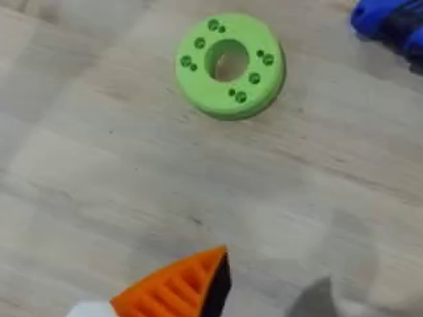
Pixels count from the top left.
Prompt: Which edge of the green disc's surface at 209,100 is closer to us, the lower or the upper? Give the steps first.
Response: Normal (right, down, forward): (-0.31, -0.26, -0.92)
Result: Lower

